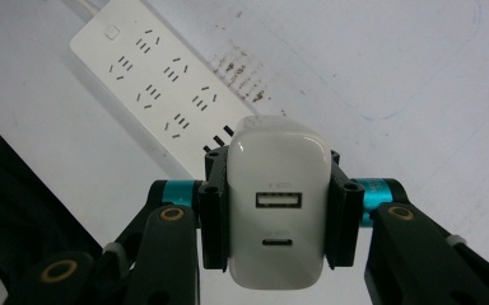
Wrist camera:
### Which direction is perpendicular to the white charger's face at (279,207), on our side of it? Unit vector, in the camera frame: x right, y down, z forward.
(0.01, 0.22, -0.98)

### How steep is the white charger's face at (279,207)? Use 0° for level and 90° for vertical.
15°

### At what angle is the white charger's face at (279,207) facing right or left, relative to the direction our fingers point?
0°

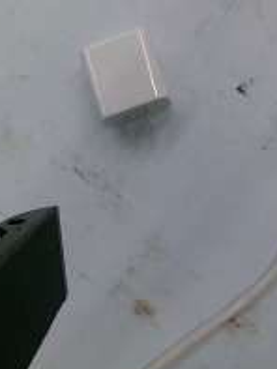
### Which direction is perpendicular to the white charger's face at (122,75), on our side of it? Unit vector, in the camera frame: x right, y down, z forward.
(-0.20, -0.11, -0.97)

